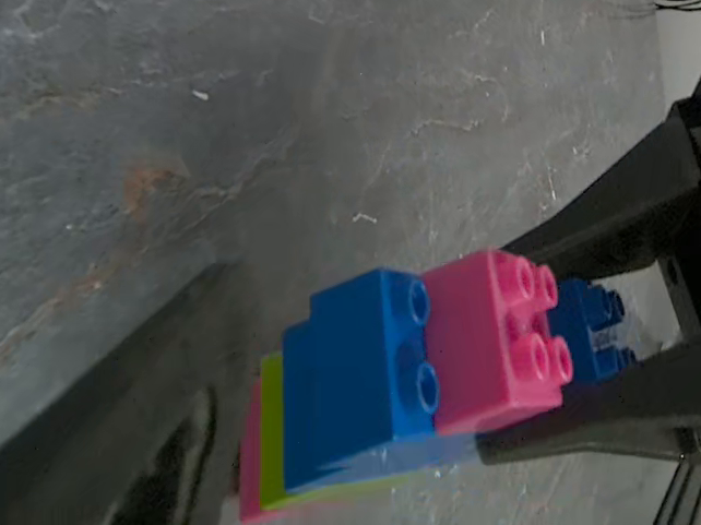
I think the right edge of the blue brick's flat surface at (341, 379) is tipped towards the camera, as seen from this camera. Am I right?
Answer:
yes
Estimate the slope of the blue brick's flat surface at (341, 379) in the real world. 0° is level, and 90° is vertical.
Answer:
82°
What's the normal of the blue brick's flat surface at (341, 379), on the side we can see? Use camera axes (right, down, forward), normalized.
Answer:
[-0.69, -0.06, -0.72]
